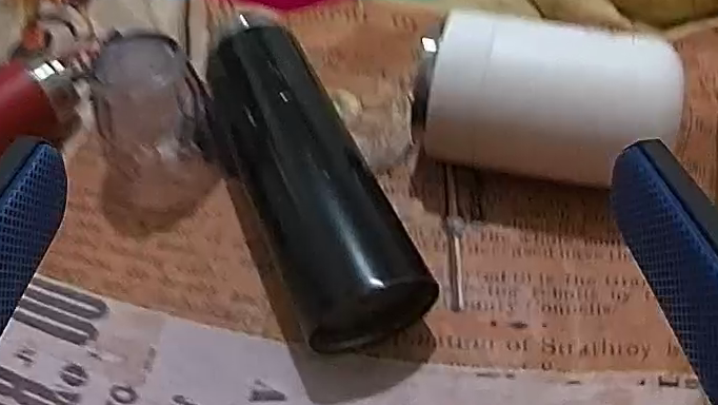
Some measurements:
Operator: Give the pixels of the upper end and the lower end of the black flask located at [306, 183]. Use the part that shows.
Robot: [231, 25] and [387, 337]
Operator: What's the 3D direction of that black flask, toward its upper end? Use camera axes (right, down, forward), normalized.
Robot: x=-0.40, y=-0.73, z=0.56
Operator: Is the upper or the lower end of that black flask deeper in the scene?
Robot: The upper end.
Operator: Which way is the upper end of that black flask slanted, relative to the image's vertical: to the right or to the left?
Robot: To the left.
